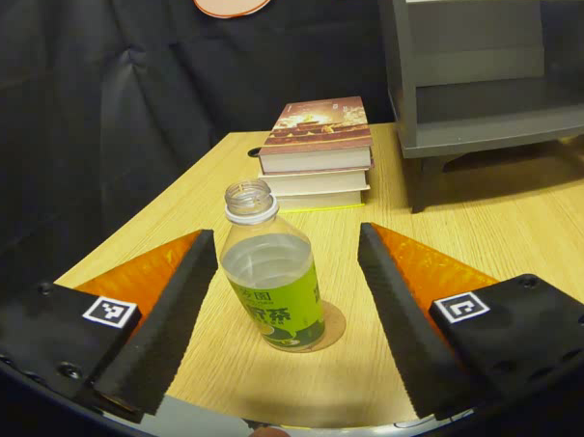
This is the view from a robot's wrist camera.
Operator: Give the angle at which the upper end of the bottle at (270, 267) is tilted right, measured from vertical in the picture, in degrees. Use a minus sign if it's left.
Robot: -21
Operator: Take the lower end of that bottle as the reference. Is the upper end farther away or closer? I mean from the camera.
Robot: Closer.
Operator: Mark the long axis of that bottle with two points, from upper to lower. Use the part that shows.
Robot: (240, 182) and (305, 348)
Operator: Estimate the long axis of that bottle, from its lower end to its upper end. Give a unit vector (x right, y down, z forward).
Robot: x=-0.21, y=-0.85, z=-0.48
